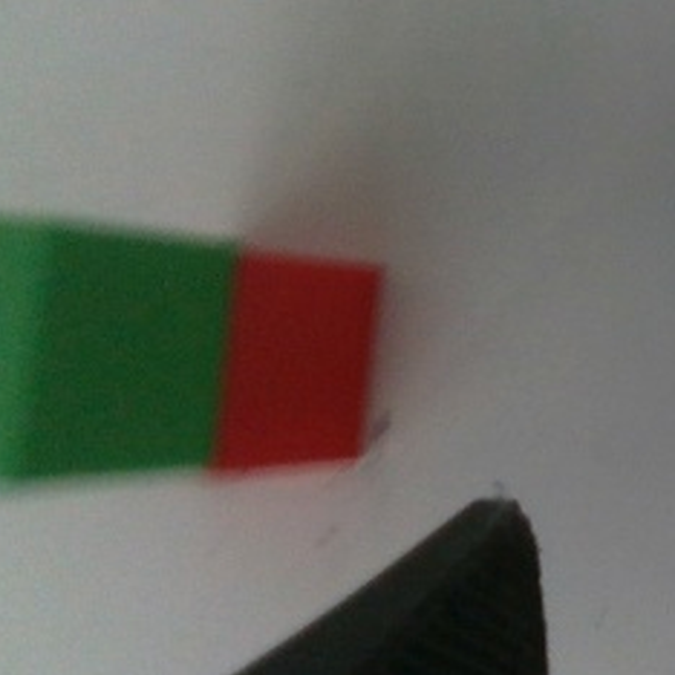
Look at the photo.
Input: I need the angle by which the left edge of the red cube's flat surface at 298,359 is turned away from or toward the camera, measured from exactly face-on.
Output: Toward by 53°.
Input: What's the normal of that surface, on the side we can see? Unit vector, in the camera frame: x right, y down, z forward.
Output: x=0.81, y=0.08, z=-0.58
